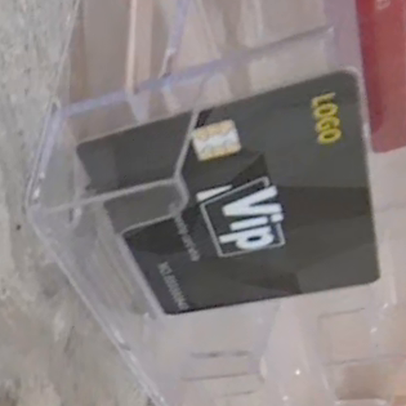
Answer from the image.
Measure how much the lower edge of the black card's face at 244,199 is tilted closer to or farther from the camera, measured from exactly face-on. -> farther from the camera by 58°
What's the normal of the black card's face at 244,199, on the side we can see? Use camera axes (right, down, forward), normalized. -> [0.02, 0.85, -0.53]
